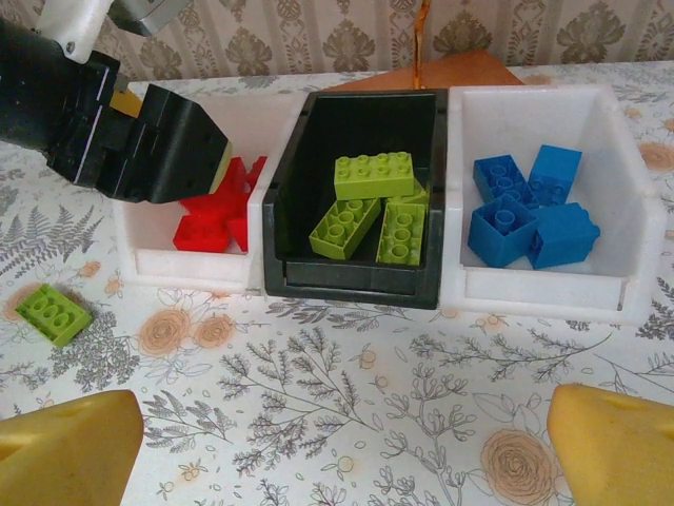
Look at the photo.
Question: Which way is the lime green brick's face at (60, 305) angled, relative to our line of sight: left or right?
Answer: left

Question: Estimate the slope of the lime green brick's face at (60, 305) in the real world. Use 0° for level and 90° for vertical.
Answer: 3 deg

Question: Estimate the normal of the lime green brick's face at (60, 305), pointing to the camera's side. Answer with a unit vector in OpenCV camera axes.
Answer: (-0.16, -0.59, -0.79)

